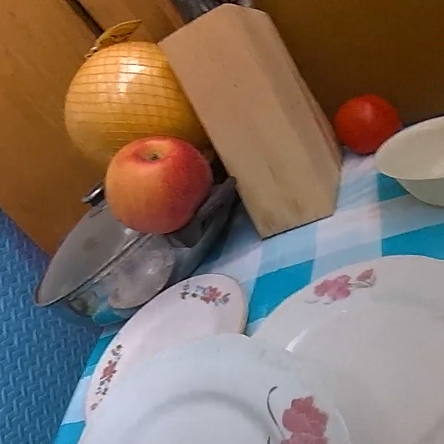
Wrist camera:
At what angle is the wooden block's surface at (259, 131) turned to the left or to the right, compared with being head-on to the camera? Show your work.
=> Normal (right, down, forward): (-0.32, 0.36, -0.88)
Result: 15° left.
